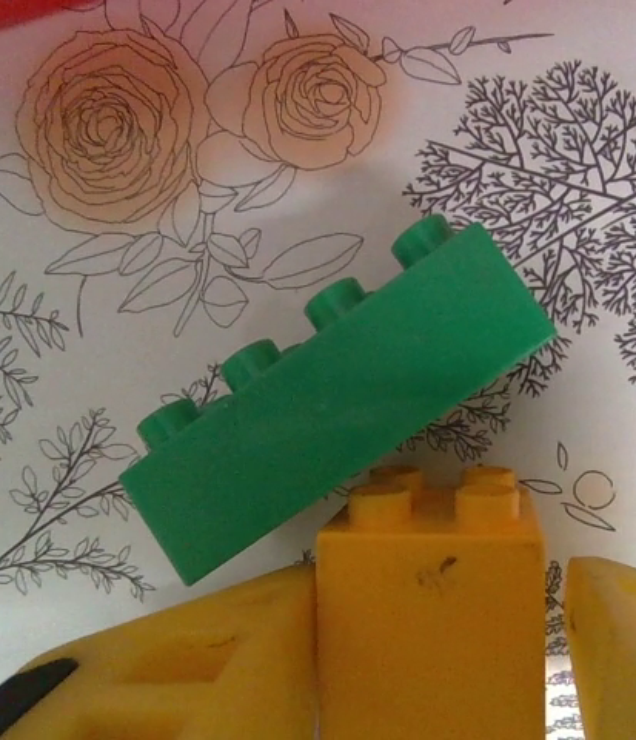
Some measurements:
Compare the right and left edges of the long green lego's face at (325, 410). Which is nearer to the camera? right
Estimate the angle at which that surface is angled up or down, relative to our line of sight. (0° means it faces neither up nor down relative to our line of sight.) 6° down
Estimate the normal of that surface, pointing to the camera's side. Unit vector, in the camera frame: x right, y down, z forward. [-0.27, 0.03, -0.96]
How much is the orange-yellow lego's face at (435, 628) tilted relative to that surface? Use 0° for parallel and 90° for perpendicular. 0°
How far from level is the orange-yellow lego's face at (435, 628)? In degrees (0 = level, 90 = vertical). 1°
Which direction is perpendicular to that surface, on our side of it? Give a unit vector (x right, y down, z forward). [-0.27, 0.03, -0.96]
